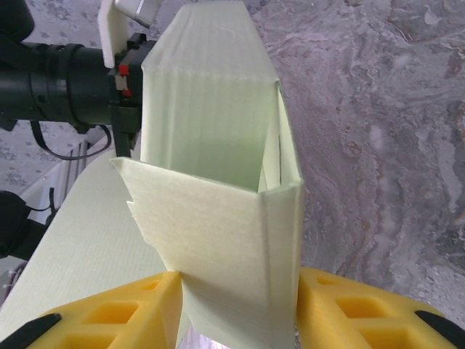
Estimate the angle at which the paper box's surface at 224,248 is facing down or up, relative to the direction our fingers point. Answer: 12° down
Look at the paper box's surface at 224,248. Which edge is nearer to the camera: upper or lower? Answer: upper
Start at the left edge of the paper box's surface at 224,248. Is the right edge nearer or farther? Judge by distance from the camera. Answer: nearer
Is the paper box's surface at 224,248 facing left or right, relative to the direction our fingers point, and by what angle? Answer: 25° left
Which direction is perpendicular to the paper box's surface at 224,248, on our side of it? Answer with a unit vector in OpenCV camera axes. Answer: [-0.42, 0.55, -0.72]
